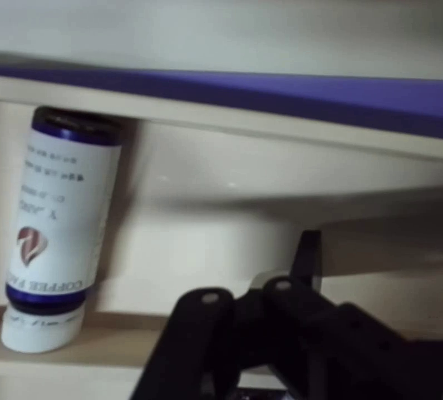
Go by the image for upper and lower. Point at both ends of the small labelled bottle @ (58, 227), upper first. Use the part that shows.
(80, 111) and (35, 352)
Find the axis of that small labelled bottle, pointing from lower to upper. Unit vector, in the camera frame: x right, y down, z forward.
(0.23, -0.94, -0.24)
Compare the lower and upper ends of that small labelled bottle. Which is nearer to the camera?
upper
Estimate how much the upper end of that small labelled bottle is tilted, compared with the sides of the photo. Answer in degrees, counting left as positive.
-11
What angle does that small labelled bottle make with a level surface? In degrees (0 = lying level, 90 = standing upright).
3 degrees
